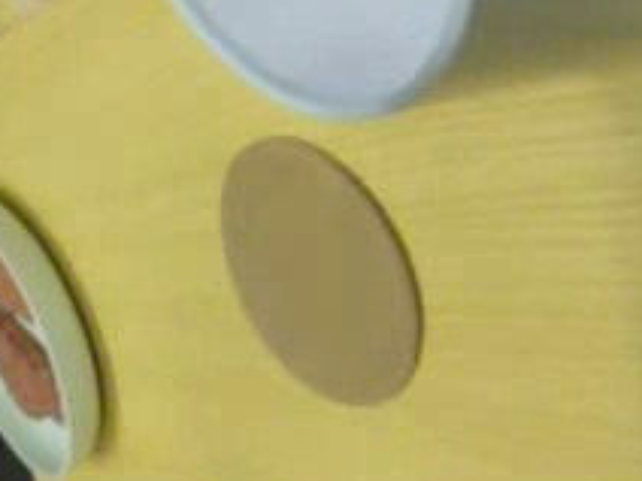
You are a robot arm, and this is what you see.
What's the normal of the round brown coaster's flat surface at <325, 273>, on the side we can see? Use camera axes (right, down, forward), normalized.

[-0.79, 0.32, -0.53]

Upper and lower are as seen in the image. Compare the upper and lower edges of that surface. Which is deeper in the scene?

Lower

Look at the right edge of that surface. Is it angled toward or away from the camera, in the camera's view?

Toward

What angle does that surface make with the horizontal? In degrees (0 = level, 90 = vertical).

0°

